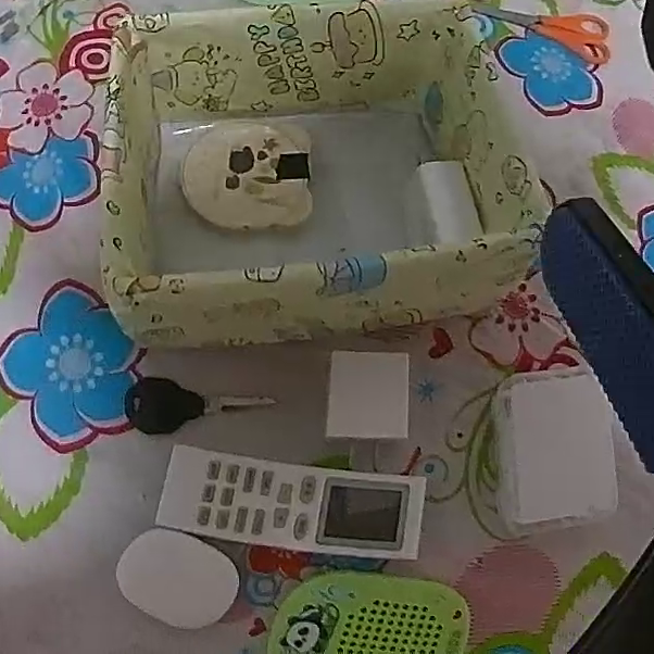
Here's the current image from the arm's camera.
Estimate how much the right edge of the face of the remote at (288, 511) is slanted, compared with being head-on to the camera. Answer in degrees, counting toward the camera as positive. -3
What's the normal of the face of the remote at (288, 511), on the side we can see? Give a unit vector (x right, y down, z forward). [0.10, -0.31, -0.94]
